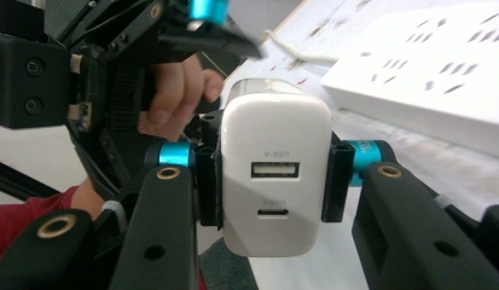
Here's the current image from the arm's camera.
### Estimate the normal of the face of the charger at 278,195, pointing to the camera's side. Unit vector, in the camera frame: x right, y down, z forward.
x=0.02, y=0.31, z=-0.95

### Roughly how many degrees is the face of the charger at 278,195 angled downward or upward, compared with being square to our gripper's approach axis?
0°

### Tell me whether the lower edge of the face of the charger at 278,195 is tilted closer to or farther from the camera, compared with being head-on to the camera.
farther

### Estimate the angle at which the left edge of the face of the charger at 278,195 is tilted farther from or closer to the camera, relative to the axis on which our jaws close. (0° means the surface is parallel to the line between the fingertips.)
farther by 1°

